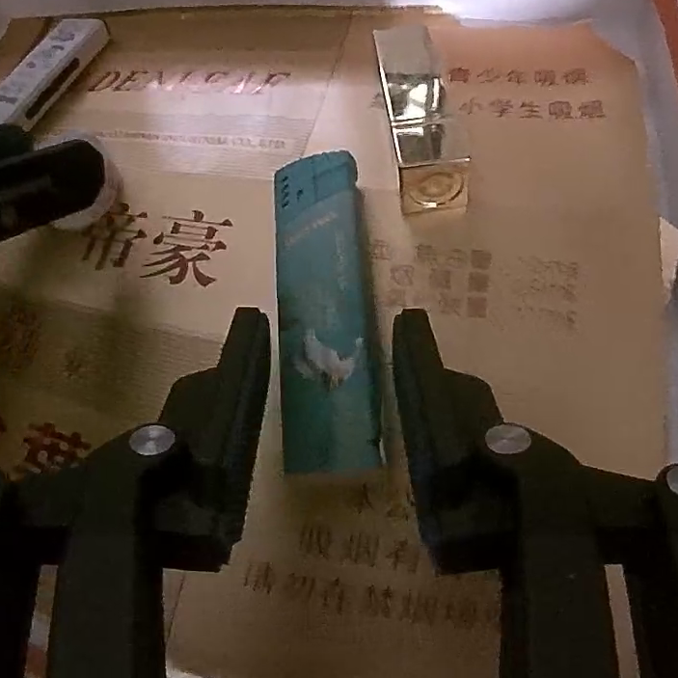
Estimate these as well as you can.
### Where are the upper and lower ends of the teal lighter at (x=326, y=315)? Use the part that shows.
(x=318, y=152) and (x=335, y=478)

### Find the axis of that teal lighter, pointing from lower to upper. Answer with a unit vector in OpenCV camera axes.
(-0.06, -0.94, 0.33)

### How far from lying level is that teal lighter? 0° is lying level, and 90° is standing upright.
4°

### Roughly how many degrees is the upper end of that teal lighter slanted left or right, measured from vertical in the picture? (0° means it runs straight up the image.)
3° left

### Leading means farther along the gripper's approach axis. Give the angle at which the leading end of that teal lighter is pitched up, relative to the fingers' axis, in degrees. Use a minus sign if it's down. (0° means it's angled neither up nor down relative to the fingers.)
40

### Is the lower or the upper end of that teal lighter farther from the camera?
upper

